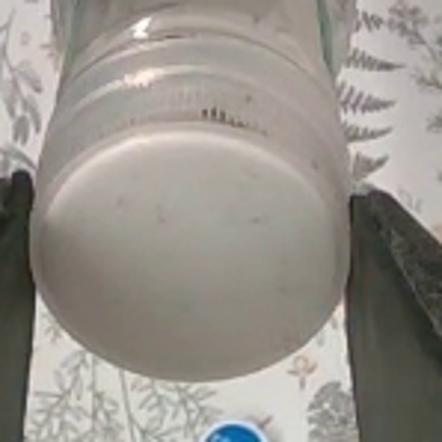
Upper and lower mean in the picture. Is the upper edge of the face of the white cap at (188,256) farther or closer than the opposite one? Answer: Closer
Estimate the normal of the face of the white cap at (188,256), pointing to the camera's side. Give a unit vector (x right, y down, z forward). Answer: [0.01, 0.56, -0.83]
